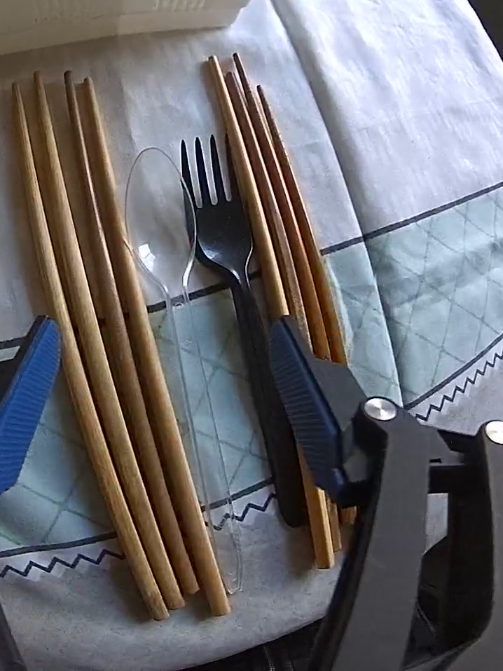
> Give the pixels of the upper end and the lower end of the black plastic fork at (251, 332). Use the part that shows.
(195, 137) and (299, 526)
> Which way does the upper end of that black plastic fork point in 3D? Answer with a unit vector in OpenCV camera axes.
x=-0.27, y=-0.96, z=-0.06
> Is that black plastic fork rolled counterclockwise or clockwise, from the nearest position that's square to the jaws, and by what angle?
17 degrees counterclockwise
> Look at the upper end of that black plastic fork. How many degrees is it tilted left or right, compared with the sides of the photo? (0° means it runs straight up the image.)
15 degrees left
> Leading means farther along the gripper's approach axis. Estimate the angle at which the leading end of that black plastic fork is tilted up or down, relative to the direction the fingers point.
59 degrees up
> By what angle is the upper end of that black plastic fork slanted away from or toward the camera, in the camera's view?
4 degrees toward
